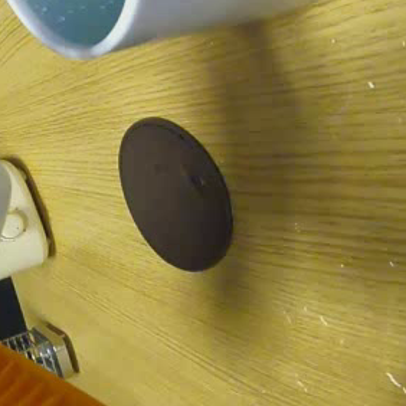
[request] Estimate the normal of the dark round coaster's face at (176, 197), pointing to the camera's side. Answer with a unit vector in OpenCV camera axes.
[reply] [-0.68, 0.35, -0.64]
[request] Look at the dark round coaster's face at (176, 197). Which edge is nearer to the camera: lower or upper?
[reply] upper
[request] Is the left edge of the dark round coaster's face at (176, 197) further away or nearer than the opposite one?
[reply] further away
